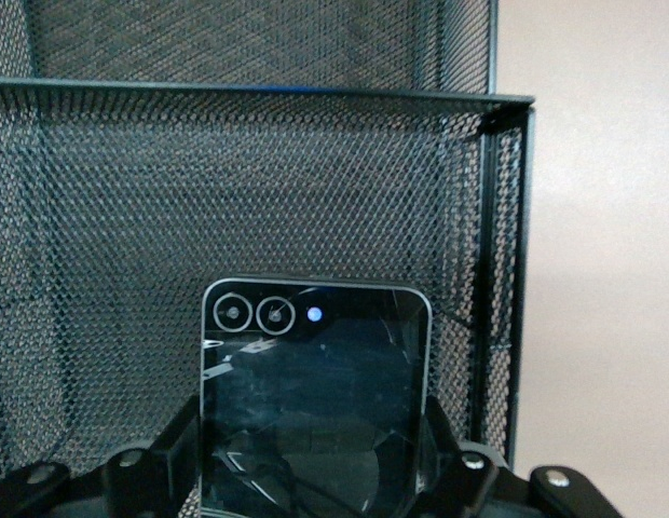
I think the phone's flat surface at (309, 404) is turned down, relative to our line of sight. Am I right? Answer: Yes.
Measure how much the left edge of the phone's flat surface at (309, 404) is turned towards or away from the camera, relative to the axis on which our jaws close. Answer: 1 deg towards.
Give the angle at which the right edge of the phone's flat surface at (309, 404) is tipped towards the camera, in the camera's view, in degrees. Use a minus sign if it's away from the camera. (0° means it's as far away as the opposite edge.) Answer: 3
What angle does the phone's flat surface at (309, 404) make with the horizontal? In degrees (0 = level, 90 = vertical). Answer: 5 deg.
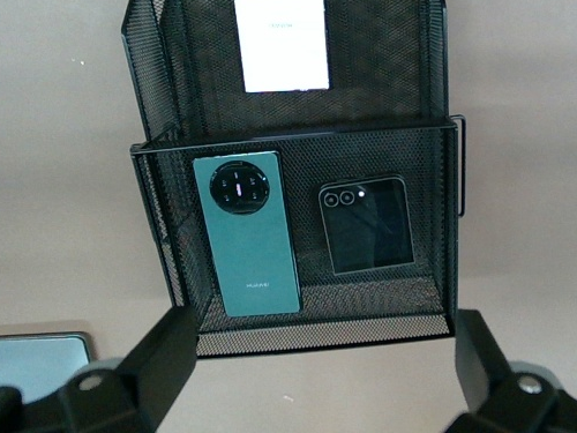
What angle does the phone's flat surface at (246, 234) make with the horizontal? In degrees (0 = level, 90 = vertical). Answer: 4 deg.
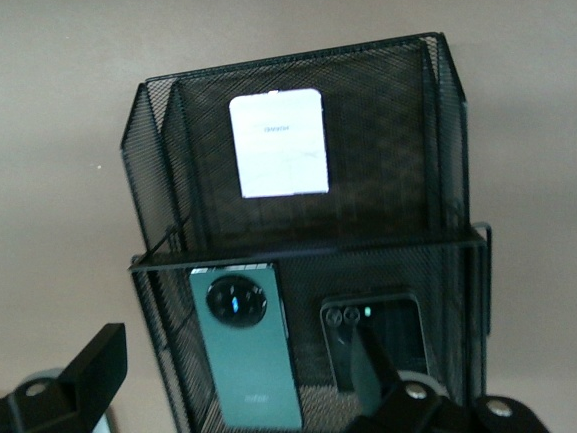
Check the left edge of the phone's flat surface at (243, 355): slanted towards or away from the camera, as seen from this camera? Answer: Away.
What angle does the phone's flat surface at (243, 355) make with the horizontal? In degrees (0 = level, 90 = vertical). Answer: 5 deg.
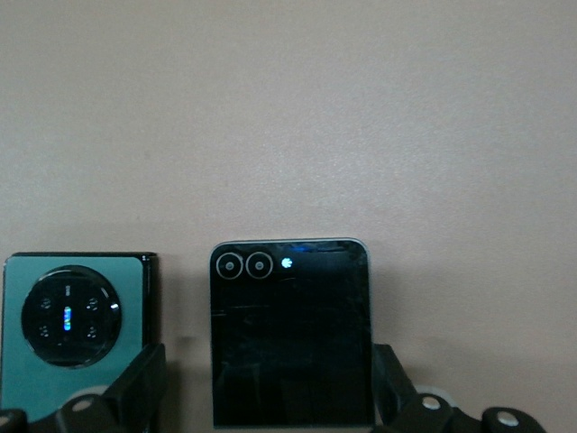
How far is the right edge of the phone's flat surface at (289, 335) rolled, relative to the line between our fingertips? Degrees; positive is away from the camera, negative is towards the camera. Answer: -3
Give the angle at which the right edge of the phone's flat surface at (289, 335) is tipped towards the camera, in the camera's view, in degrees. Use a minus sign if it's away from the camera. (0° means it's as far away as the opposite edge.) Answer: 3
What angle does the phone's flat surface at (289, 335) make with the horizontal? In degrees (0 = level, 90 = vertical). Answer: 0 deg.
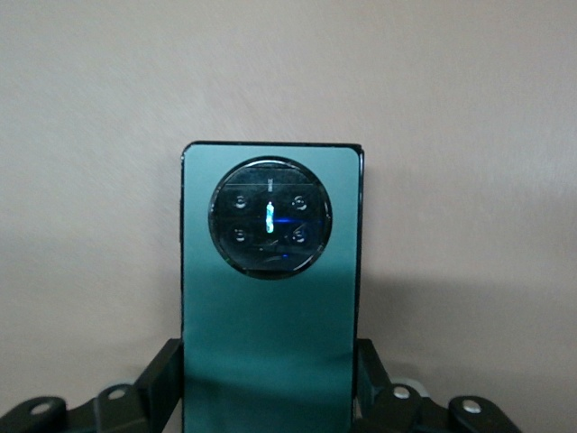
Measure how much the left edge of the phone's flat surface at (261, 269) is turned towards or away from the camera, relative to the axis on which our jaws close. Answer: 3 deg away.
